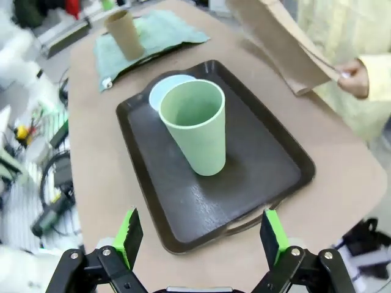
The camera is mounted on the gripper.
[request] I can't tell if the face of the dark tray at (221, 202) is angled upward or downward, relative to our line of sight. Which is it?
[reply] upward
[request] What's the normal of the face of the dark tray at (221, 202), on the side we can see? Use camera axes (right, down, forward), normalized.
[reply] (-0.19, -0.52, -0.83)
